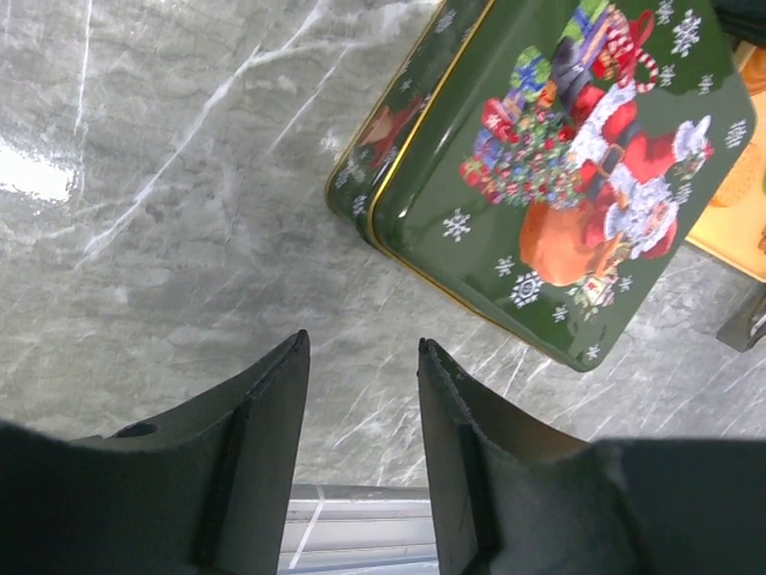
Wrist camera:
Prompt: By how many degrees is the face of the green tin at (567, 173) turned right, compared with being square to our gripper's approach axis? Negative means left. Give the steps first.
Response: Normal (right, down, forward): (0.42, 0.34, -0.84)
Fingers: (0.01, -0.77, 0.64)
Result: 28

